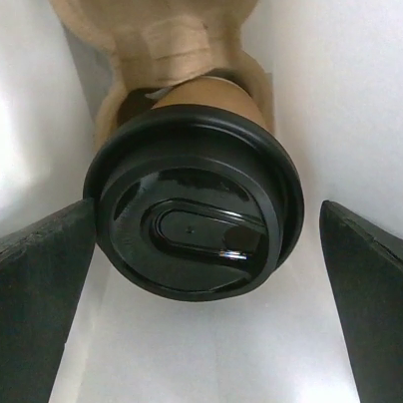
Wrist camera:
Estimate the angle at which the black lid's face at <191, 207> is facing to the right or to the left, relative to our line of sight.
Left by 9°

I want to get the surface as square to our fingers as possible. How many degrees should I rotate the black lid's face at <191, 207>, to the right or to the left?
Turn it right by 3°

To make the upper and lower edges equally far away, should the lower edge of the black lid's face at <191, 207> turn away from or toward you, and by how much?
Turn it toward me by 34°

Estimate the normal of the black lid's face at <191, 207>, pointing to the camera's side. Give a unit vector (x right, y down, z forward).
[-0.10, 0.55, -0.83]

